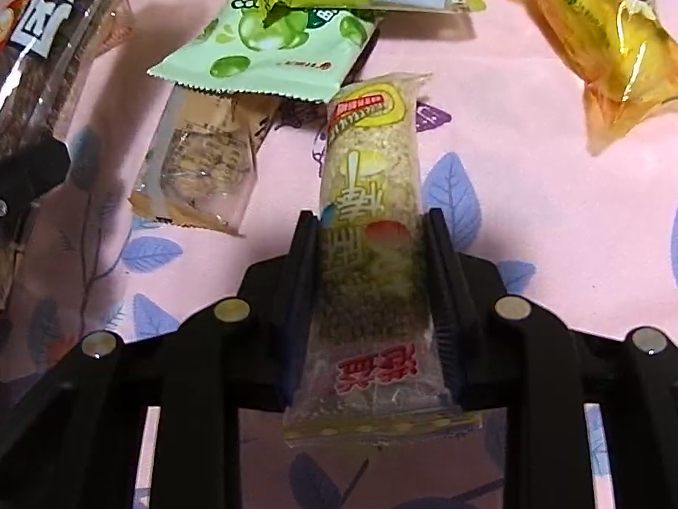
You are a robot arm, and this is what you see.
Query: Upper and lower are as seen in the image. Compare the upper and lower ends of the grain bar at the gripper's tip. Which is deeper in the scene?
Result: Upper.
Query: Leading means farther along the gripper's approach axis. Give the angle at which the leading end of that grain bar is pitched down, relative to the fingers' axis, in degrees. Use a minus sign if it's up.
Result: -28
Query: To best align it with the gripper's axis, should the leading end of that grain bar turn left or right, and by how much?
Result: Turn it 2 degrees right.
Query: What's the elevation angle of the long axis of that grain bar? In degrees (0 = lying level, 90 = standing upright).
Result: 18 degrees.
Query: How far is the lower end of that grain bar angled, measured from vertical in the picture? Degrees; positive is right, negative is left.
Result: 2
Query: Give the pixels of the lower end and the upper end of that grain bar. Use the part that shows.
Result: (x=374, y=442) and (x=364, y=72)
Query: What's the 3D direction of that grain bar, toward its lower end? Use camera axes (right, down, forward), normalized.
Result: [-0.02, 0.88, -0.48]
